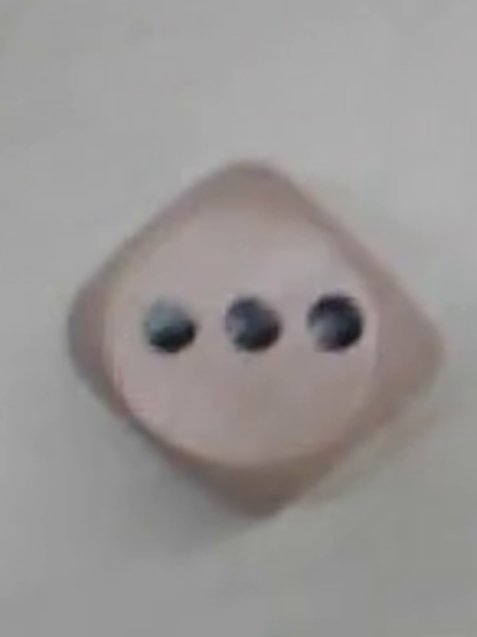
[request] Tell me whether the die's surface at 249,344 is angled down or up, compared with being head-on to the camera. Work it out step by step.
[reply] Normal (right, down, forward): (-0.14, -0.20, -0.97)
Result: up
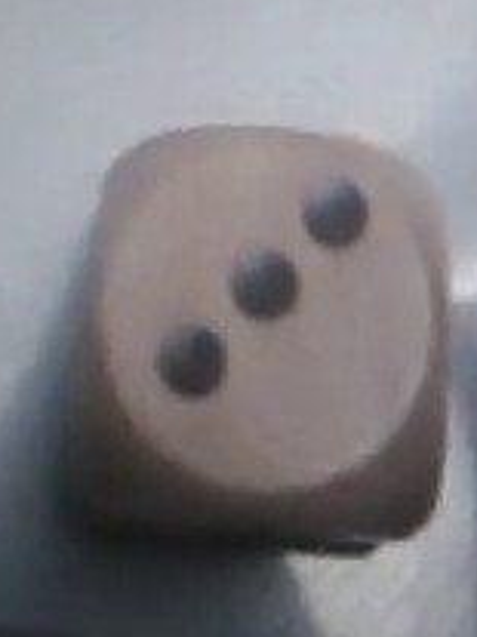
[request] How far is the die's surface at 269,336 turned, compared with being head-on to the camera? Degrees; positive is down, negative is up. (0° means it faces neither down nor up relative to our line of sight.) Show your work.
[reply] Normal (right, down, forward): (0.09, -0.11, -0.99)
Result: -6
